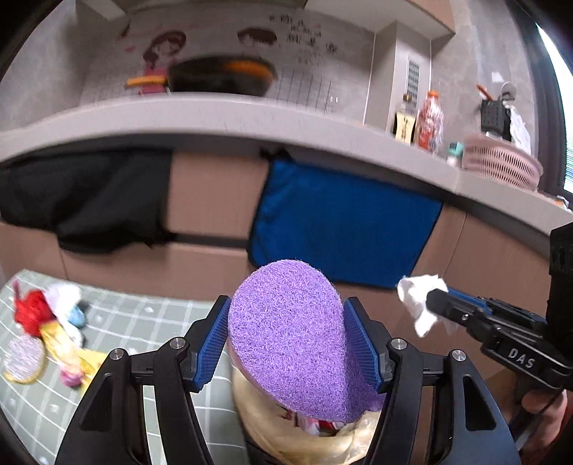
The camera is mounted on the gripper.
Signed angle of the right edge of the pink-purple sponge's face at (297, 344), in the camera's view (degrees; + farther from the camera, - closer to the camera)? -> 14
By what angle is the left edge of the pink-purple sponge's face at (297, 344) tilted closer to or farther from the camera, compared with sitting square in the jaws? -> Closer by 11 deg
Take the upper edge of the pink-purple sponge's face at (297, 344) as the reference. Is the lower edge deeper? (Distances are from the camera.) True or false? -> False
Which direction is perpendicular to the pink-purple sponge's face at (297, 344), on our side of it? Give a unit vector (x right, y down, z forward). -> (0.20, -0.61, -0.77)
